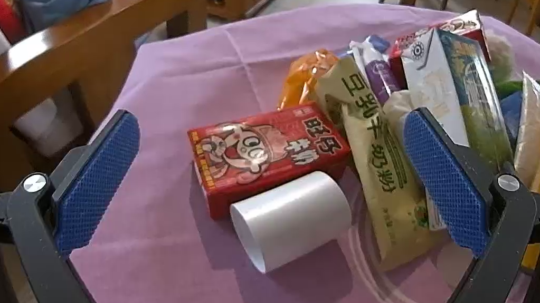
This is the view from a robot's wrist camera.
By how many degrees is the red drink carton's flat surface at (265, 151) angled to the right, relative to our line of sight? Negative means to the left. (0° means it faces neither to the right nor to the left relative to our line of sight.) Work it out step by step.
Normal (right, down, forward): x=0.02, y=-0.65, z=-0.76
Result: 1
